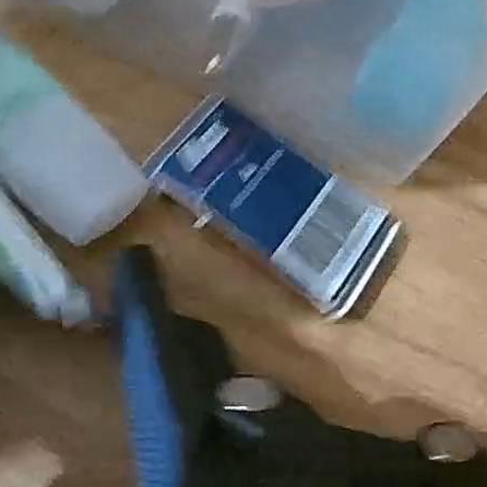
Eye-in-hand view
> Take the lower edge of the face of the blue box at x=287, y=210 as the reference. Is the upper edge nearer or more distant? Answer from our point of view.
More distant
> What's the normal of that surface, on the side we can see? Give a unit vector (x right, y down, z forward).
(0.24, -0.42, -0.88)
